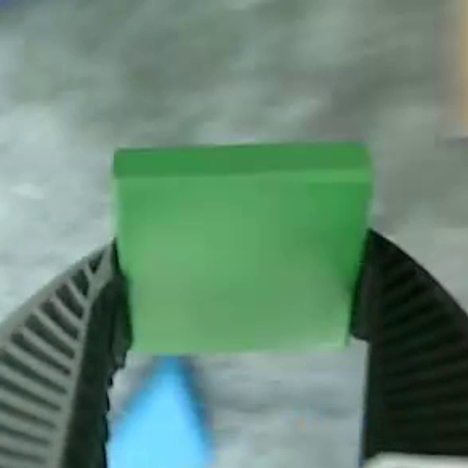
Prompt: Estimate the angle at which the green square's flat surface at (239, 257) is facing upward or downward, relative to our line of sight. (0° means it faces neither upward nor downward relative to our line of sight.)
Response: 41 degrees down.

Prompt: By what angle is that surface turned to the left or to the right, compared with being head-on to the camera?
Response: 3 degrees right.

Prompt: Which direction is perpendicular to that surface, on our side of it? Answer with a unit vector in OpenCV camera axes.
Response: (0.04, 0.63, -0.78)

